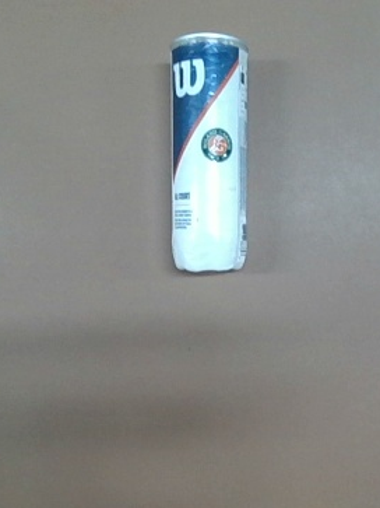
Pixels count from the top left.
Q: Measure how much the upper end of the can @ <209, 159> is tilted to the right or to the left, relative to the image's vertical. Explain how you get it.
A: Ends: upper <210, 32>; lower <208, 272>
Result: 1° to the right
